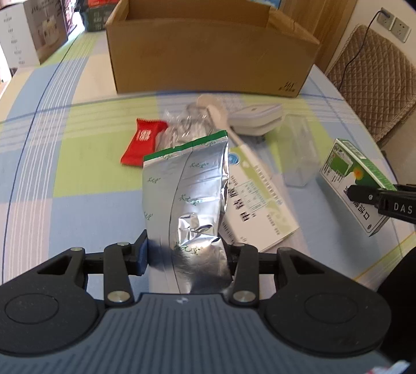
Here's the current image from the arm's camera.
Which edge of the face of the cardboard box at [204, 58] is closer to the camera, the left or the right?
the left edge
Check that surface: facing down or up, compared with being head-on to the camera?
down
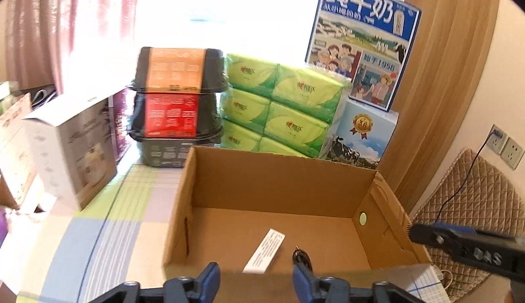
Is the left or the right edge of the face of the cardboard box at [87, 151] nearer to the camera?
the left edge
